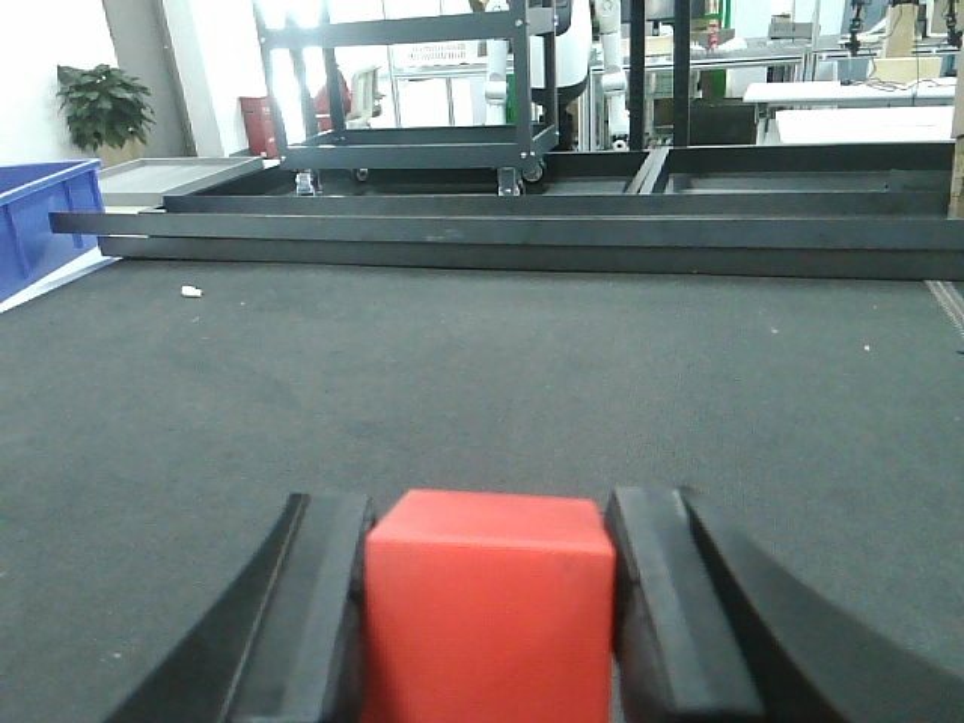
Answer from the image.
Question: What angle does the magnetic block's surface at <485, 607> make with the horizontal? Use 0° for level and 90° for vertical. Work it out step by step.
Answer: Normal (right, down, forward): x=-0.01, y=0.14, z=-0.99
Up: x=-0.08, y=-0.89, z=-0.45
Result: 71 degrees

